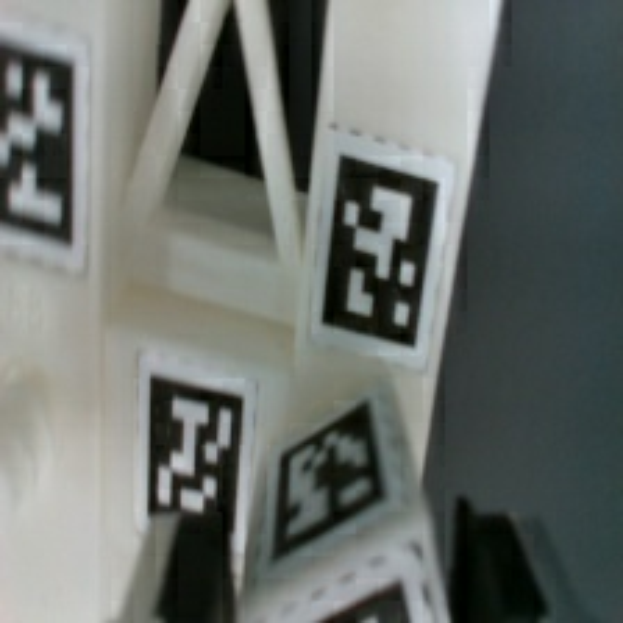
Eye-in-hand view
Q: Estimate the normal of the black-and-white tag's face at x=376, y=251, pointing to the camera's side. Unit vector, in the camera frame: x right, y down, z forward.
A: x=-0.02, y=0.32, z=-0.95
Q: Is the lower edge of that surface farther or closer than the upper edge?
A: Farther.
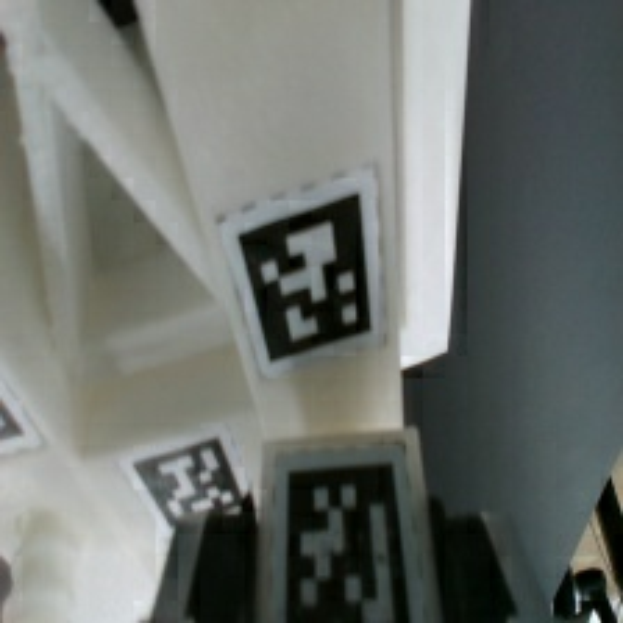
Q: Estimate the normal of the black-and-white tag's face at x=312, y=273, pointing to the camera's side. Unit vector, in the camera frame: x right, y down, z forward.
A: x=0.07, y=0.77, z=-0.64
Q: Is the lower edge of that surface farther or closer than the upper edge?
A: Farther.
